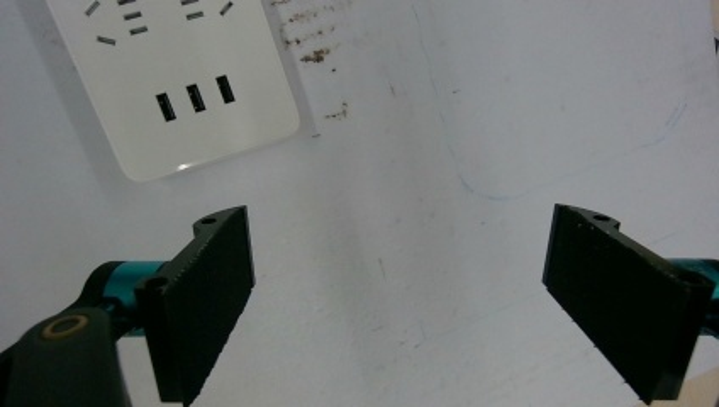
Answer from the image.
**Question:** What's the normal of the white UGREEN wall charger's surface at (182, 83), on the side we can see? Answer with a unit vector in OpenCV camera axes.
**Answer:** x=0.18, y=0.13, z=-0.98

